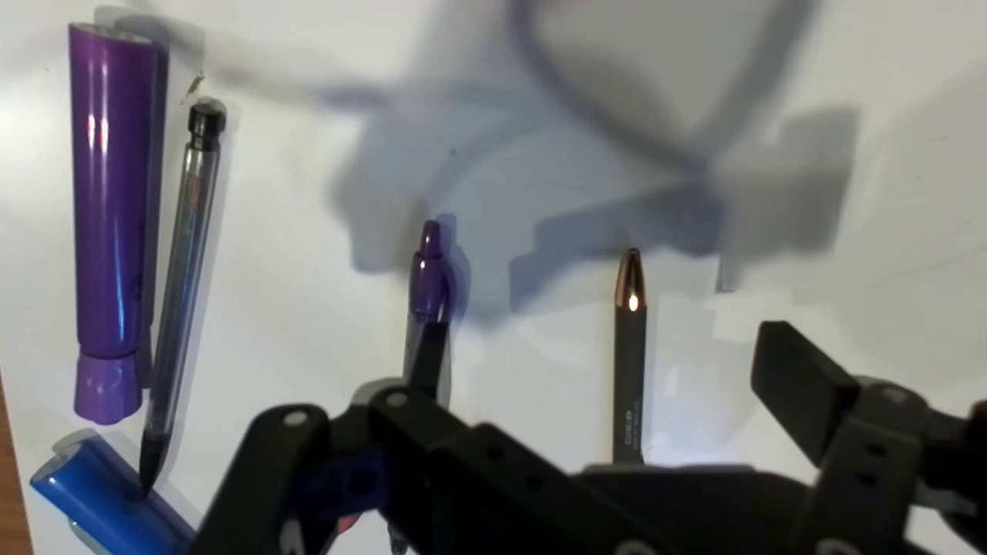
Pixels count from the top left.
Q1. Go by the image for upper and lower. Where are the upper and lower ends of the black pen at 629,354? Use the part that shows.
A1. 629,248 and 628,465

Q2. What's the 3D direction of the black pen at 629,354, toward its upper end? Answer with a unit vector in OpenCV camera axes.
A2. (-0.09, -0.92, -0.37)

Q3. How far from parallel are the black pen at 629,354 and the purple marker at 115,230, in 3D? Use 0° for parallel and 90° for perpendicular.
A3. 20°

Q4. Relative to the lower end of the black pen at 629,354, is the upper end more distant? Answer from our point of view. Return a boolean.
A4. false

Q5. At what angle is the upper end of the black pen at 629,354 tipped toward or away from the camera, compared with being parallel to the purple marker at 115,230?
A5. toward by 7°

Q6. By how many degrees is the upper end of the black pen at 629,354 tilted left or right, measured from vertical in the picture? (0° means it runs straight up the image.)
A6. 0°

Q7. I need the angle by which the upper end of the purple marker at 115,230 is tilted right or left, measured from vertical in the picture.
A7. right by 1°

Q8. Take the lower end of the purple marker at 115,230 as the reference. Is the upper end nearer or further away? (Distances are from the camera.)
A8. nearer

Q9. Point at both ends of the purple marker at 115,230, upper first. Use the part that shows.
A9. 118,29 and 111,425

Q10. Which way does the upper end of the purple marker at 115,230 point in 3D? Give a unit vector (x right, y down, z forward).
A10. (0.26, -0.90, -0.35)

